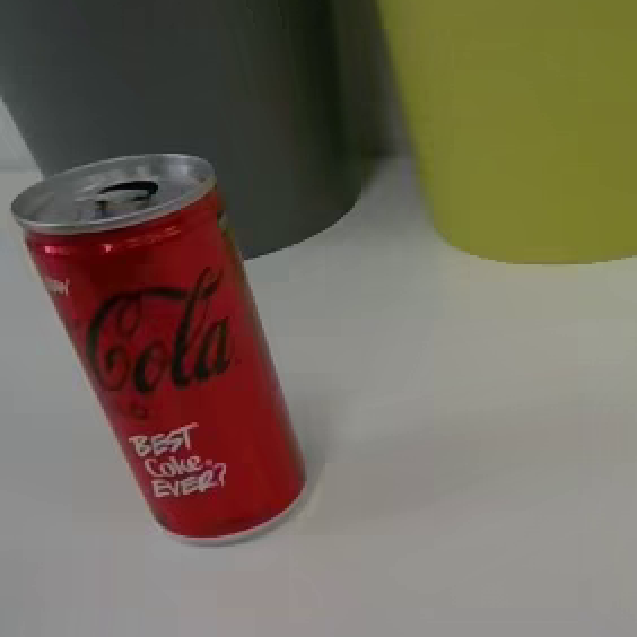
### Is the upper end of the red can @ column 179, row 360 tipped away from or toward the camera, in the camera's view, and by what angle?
toward by 27°

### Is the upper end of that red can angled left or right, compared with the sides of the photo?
left

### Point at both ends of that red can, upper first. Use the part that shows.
column 110, row 160 and column 241, row 535

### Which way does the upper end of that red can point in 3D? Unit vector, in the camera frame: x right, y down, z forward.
(-0.18, -0.89, -0.42)

